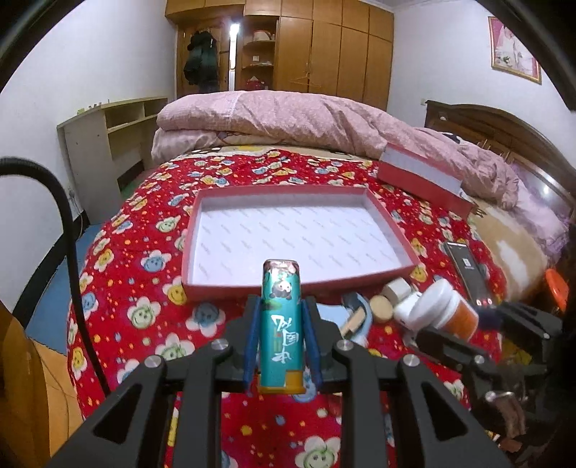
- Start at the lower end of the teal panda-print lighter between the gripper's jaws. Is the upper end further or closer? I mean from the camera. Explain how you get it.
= Ends: upper (279, 259); lower (282, 394)
Axis, lower to upper (right, down, forward): (-0.04, -0.78, 0.63)
Result: further
